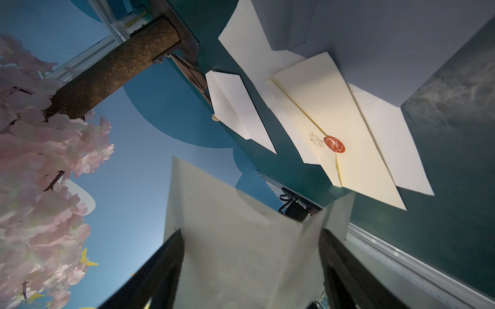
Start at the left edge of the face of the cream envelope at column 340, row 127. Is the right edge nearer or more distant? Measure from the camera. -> Nearer
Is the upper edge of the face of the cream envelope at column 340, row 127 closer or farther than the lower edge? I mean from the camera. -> Closer
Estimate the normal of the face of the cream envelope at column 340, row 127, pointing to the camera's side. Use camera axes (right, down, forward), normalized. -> [-0.68, 0.71, -0.20]
